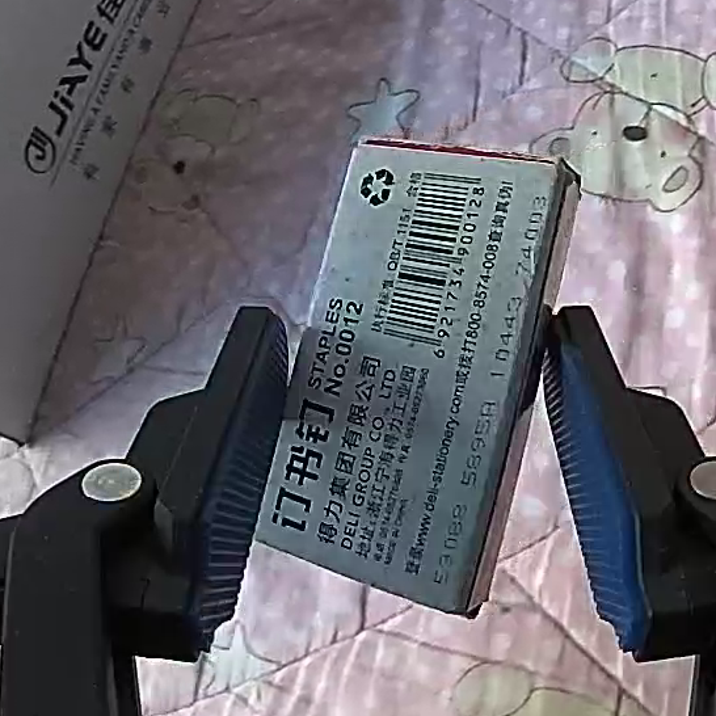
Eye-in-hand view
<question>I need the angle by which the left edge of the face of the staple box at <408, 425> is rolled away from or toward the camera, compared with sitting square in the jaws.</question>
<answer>24 deg away</answer>
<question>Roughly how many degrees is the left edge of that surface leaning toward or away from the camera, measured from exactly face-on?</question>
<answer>24 deg away</answer>
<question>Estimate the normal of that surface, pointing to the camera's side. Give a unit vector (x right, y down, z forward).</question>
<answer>[-0.46, -0.06, -0.88]</answer>
